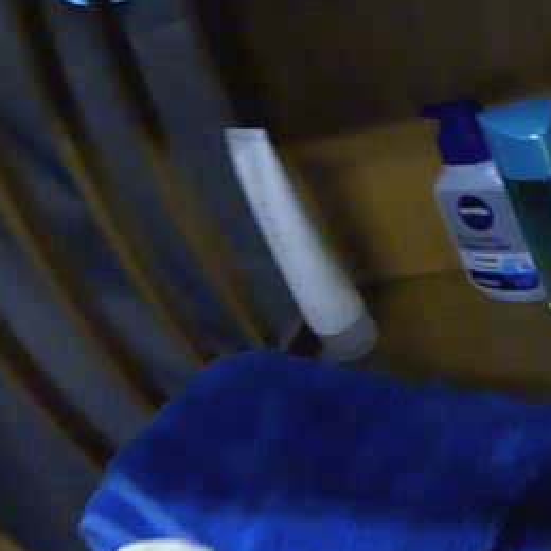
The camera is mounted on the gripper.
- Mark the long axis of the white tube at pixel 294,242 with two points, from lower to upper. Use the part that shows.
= 359,357 and 239,123
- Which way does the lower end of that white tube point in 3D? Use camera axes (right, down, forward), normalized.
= [0.44, 0.81, 0.39]
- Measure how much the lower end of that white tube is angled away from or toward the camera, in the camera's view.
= 22 degrees away from the camera
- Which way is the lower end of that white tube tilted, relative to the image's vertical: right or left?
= Right
